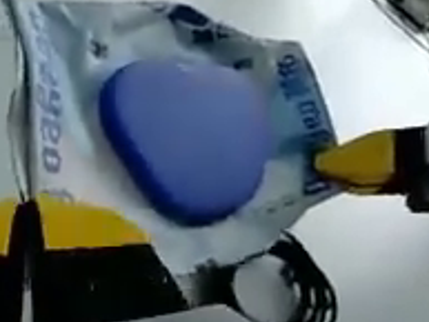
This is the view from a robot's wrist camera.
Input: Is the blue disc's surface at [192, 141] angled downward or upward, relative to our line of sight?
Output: up
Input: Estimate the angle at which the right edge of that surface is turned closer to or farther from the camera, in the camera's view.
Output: 41° farther
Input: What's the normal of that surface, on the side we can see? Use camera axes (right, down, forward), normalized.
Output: (0.64, -0.34, -0.69)
